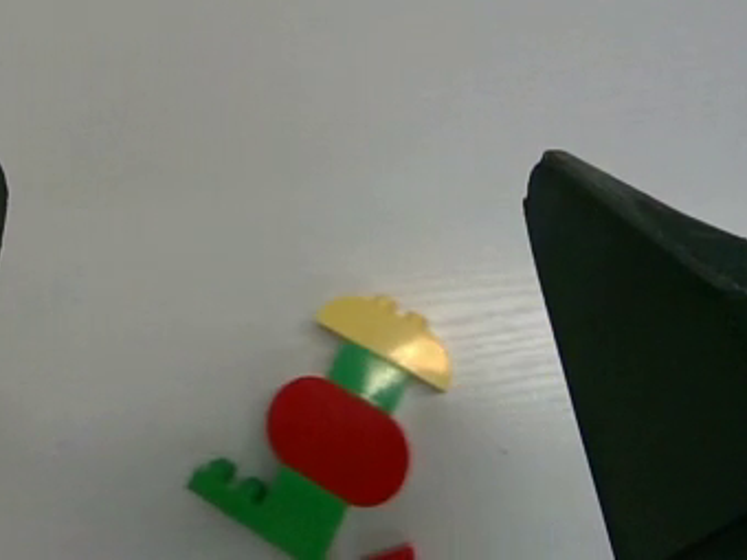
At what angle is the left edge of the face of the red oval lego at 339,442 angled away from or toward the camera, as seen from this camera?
5 deg away.
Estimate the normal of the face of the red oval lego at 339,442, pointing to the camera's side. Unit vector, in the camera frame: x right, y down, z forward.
x=-0.04, y=-0.11, z=-0.99
